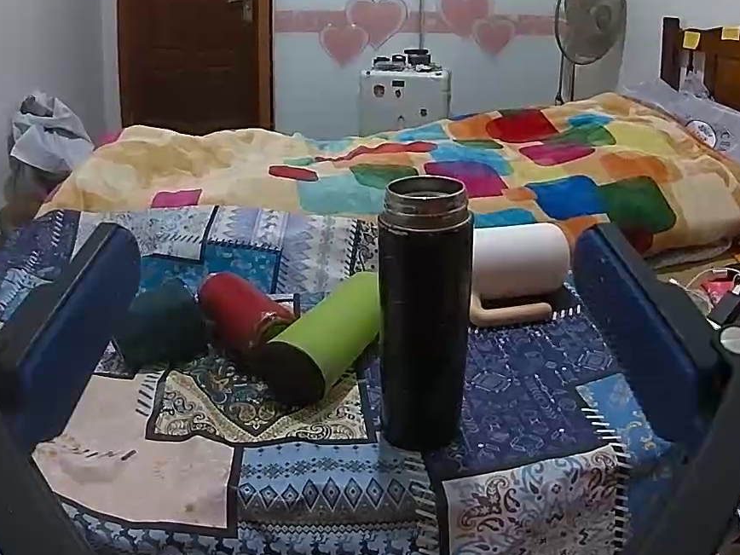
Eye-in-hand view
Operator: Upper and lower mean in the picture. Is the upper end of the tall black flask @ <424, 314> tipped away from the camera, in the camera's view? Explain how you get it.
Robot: Ends: upper <425, 175>; lower <420, 450>
Axis, lower to upper (right, down, forward): [-0.02, -0.90, -0.42]
Result: nope
